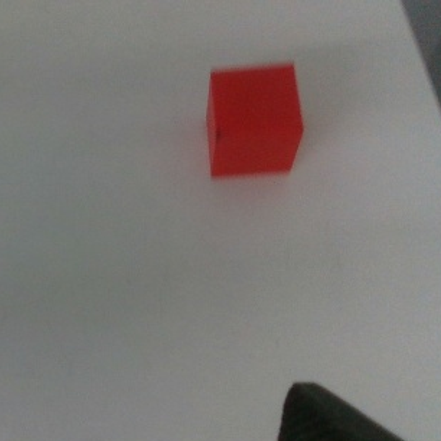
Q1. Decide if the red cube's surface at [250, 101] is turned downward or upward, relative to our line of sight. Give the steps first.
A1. Normal (right, down, forward): (0.08, -0.43, -0.90)
Result: upward

